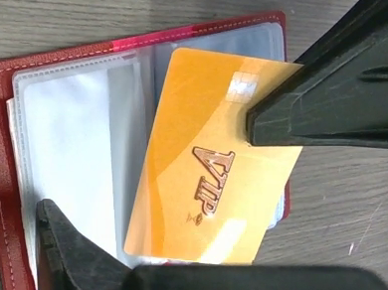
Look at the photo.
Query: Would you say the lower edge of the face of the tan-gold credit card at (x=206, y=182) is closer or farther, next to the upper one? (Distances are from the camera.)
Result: Farther
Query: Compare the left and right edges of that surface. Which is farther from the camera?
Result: Right
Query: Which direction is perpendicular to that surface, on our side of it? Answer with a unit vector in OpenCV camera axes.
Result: x=0.24, y=0.32, z=-0.92
